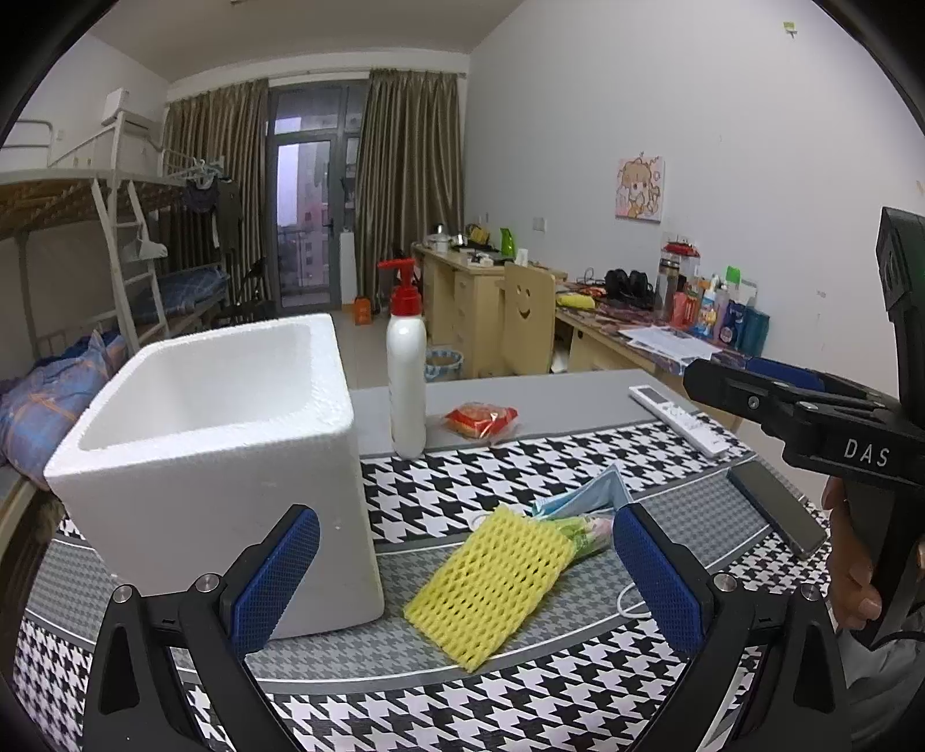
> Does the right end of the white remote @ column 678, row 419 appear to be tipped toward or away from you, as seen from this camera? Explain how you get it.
Ends: right column 724, row 455; left column 630, row 385
Axis, left to right (right, down, forward): (0.31, 0.40, -0.86)
Result: Toward me.
